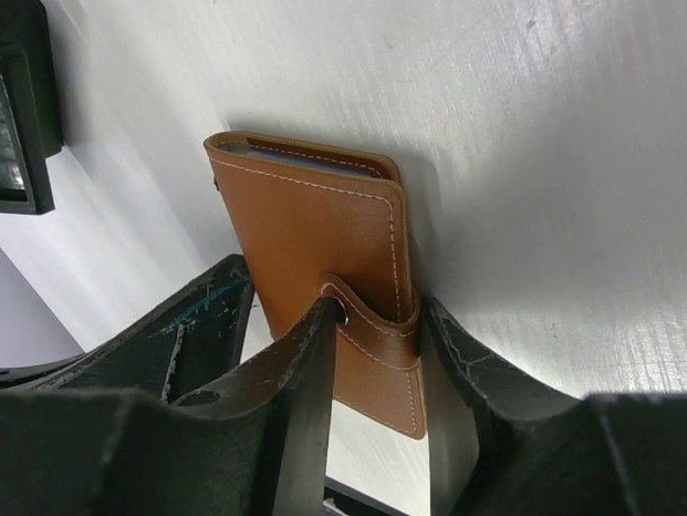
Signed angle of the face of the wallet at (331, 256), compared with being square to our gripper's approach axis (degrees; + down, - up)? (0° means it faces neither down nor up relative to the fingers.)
-12

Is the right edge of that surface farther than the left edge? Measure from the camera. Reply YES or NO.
NO

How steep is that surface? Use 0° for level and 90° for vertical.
2 degrees

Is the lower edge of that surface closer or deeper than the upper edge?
deeper

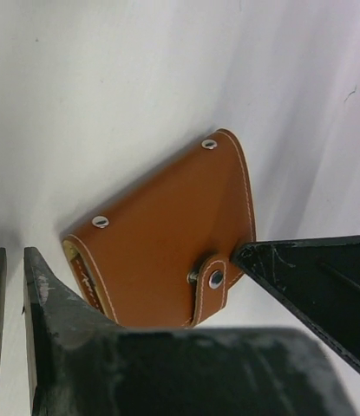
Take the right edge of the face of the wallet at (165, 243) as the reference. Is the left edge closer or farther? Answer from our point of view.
closer

